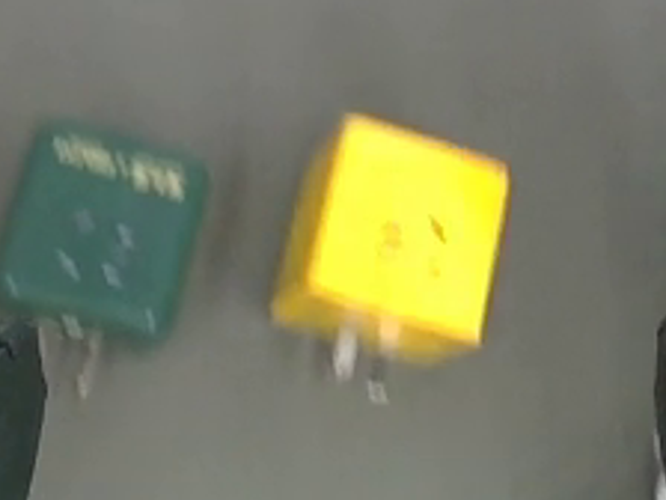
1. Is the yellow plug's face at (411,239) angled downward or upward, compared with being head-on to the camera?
Upward
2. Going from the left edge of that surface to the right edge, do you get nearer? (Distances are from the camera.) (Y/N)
N
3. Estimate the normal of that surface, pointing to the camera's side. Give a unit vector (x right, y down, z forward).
(0.26, -0.22, -0.94)
